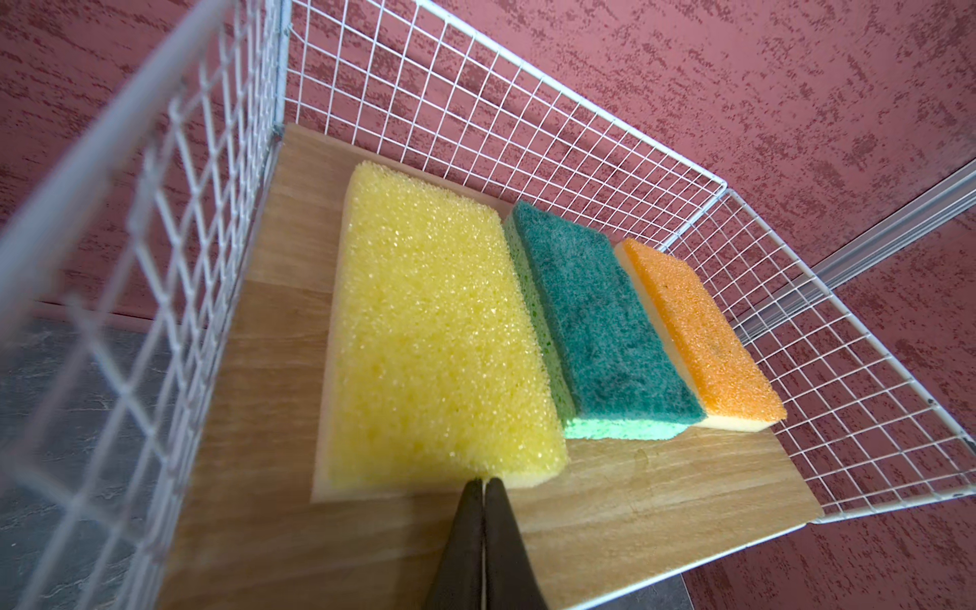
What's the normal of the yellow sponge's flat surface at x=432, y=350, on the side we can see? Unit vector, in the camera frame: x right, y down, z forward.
(0.46, -0.58, -0.67)
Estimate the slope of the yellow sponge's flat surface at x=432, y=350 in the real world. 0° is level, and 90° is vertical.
2 degrees
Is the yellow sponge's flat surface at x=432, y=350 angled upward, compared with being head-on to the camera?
Yep
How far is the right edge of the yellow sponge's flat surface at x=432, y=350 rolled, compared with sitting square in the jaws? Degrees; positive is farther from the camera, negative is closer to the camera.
27
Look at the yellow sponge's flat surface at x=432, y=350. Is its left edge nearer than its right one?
Yep
